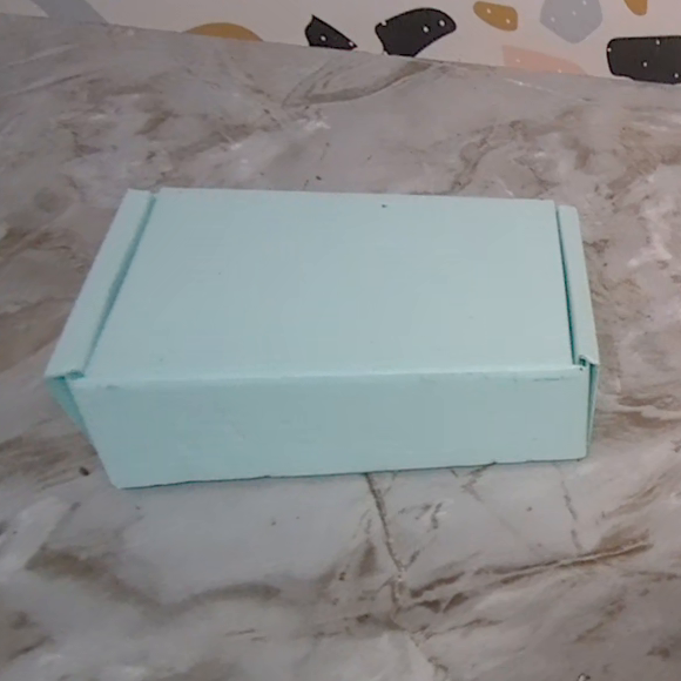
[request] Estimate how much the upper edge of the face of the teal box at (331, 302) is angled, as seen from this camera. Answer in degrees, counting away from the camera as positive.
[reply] 53
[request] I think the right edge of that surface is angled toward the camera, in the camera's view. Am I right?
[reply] yes
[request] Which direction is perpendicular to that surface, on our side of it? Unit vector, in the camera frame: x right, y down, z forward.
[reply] x=-0.16, y=-0.76, z=-0.63
